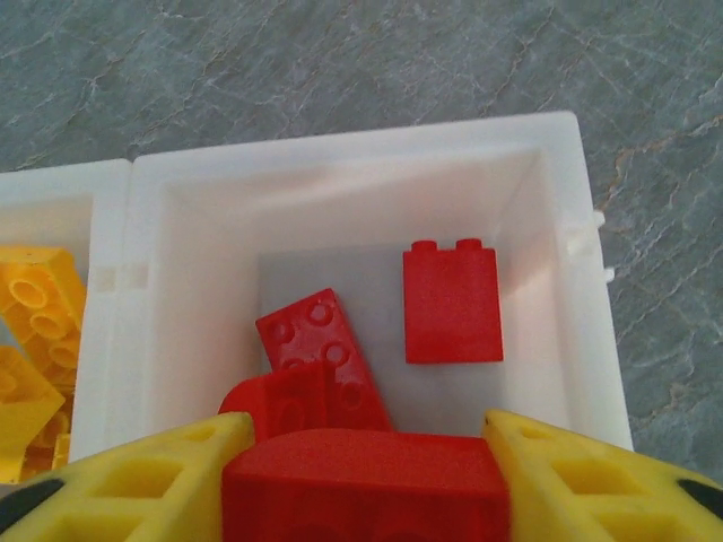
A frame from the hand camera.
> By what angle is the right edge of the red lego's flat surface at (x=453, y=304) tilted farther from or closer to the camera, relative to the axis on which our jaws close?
Closer by 8 degrees
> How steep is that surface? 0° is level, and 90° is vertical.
2 degrees
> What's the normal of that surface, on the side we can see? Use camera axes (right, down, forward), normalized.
(-0.15, -0.19, -0.97)
